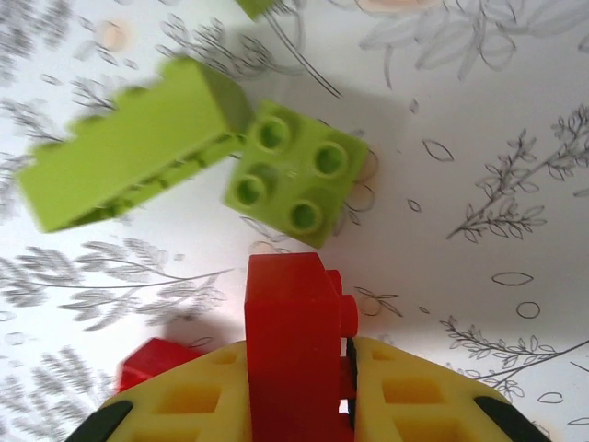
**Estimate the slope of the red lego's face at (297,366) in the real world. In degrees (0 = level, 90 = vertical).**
15 deg

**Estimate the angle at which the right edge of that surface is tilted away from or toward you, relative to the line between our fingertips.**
away by 3 deg

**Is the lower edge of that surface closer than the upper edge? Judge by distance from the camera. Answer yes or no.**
no

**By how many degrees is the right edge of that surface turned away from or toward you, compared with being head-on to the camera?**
away by 4 deg

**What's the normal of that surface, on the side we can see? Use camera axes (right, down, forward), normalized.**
(0.05, 0.23, -0.97)

